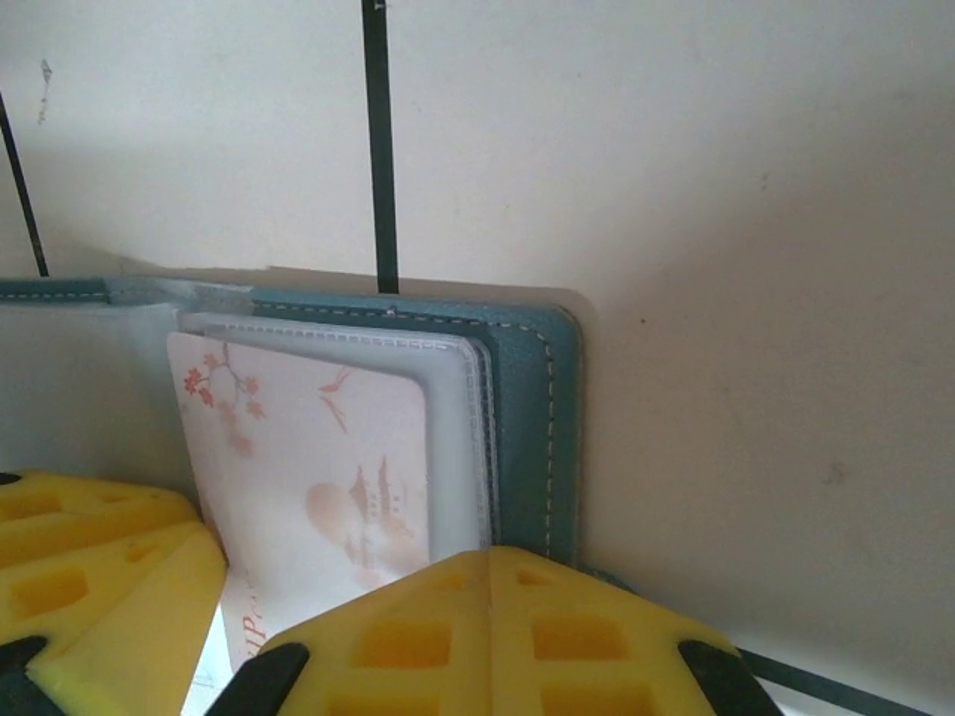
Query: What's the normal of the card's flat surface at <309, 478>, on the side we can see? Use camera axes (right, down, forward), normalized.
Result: x=-0.42, y=0.33, z=-0.85
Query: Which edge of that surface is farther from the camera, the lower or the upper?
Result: Lower
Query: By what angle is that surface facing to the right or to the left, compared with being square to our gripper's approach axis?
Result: Left by 25 degrees
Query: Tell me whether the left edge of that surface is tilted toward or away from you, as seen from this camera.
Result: Away
